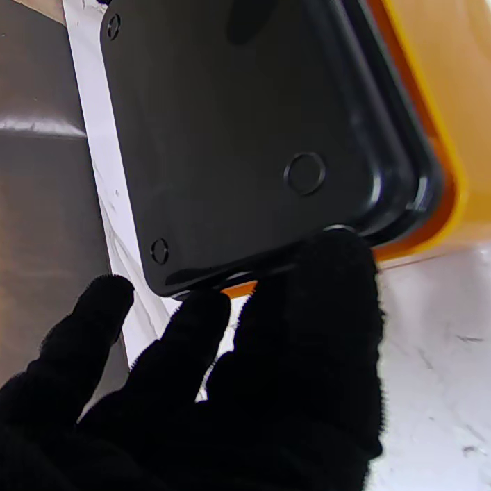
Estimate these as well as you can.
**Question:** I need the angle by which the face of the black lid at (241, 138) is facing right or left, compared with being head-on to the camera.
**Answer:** 41° left

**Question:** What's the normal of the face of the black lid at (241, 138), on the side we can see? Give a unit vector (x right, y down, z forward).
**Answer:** (-0.63, 0.01, -0.77)

